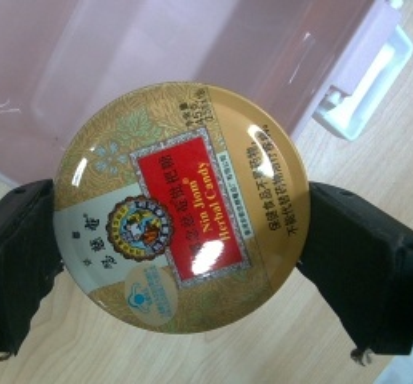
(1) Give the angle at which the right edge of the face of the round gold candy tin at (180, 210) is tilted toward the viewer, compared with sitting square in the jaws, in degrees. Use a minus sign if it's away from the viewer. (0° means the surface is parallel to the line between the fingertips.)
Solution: 2
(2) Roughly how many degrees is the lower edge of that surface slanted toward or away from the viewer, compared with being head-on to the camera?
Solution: 11 degrees away from the viewer
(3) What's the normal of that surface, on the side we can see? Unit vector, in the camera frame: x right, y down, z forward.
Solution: [0.14, 0.14, -0.98]
